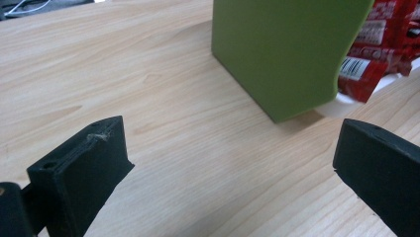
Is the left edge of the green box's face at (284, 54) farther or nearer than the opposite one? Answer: Farther
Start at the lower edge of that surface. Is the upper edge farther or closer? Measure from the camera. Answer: Closer
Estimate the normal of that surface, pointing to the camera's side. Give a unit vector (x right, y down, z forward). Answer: (-0.86, 0.39, -0.32)
